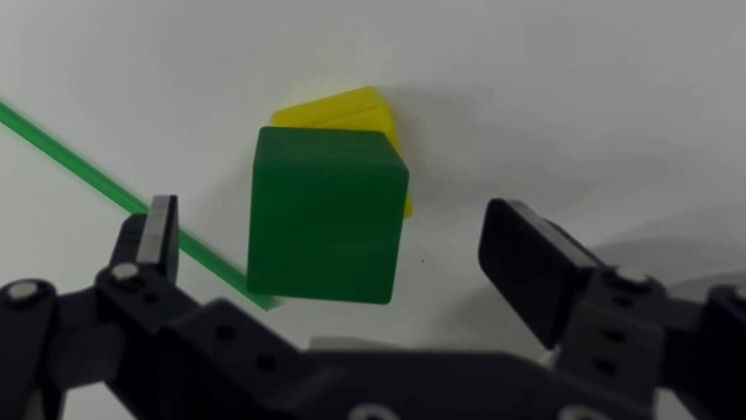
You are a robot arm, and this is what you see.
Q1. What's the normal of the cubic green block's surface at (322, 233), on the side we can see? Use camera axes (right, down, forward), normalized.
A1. [0.09, 0.36, -0.93]

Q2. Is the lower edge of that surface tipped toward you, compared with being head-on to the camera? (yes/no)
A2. No

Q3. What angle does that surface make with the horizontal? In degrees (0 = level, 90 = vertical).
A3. 3°

